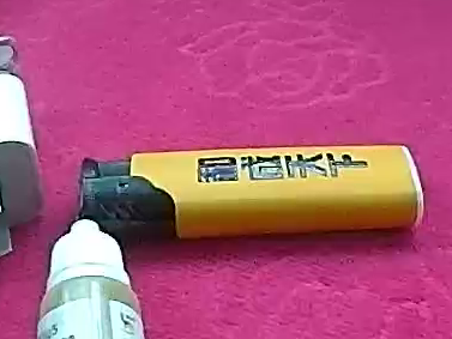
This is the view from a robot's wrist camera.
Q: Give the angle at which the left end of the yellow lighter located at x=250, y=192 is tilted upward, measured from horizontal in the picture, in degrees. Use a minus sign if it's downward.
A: -2
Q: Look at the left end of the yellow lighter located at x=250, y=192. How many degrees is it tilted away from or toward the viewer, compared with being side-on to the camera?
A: Toward the viewer by 3°
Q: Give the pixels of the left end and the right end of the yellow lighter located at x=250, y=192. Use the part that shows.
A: x=79, y=199 and x=422, y=189
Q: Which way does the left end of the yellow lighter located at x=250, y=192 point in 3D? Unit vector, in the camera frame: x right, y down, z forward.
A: x=-1.00, y=0.03, z=-0.01
